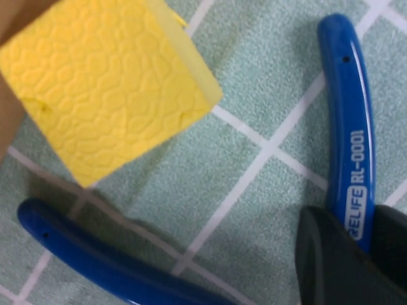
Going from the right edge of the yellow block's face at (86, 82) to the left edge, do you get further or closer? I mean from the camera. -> Further.
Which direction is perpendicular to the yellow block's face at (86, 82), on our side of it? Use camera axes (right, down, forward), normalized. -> [-0.11, 0.24, -0.96]
